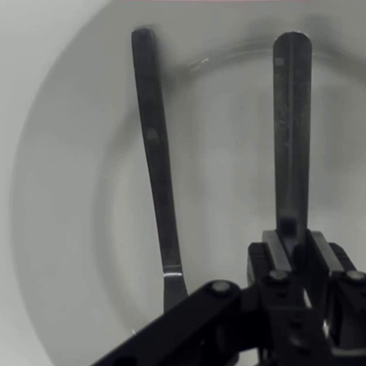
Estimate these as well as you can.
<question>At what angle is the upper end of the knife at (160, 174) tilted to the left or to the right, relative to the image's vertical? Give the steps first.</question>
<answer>Ends: upper (140, 27); lower (179, 310)
Result: 8° left</answer>
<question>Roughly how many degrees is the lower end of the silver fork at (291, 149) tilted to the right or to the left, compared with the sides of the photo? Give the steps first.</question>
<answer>Ends: lower (291, 257); upper (291, 32)
Result: 0°</answer>
